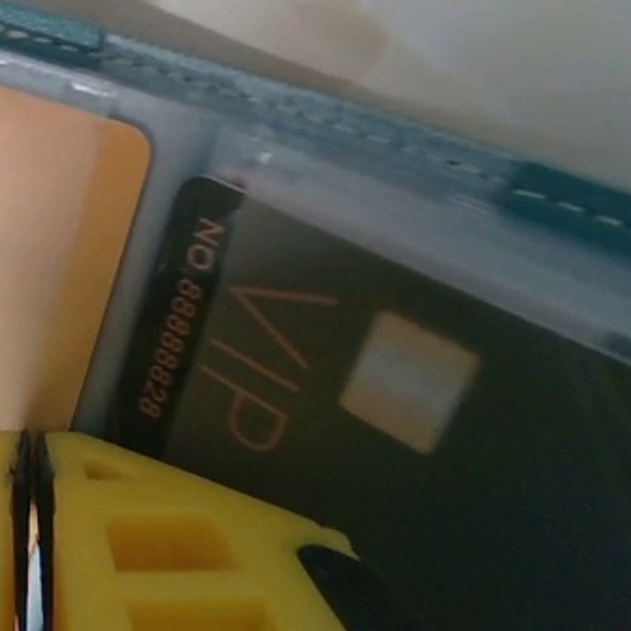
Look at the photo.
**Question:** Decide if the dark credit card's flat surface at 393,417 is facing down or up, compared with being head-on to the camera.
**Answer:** down

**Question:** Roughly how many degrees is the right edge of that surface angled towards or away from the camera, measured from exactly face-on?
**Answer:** towards by 7°

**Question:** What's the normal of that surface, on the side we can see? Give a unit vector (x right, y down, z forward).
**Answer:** x=-0.18, y=0.36, z=-0.92

